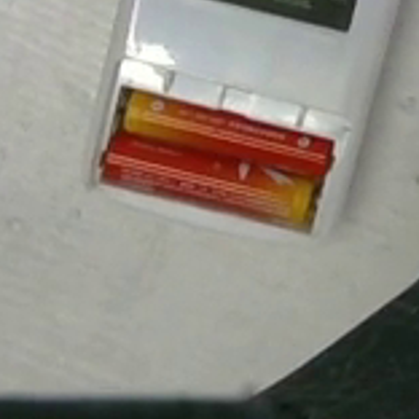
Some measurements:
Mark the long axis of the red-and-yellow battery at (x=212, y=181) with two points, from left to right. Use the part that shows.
(x=104, y=156) and (x=314, y=204)

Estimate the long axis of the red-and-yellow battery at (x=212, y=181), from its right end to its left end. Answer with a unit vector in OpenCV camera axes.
(-0.97, -0.24, 0.09)

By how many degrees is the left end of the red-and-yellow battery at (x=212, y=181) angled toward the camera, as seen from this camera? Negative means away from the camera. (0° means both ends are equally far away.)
-6

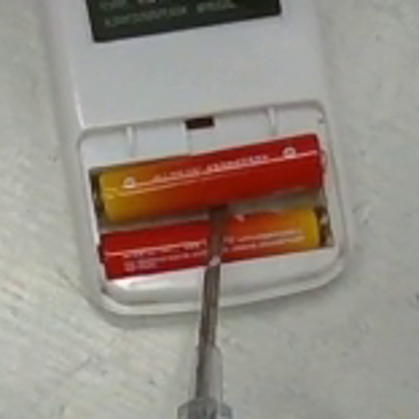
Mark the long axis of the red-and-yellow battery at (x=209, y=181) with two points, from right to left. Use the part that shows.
(x=323, y=158) and (x=97, y=205)

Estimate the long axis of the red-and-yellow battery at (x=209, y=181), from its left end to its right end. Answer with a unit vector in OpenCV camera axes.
(0.98, -0.20, 0.04)

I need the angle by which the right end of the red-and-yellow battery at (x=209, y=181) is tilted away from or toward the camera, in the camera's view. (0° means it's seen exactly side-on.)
3 deg away from the camera

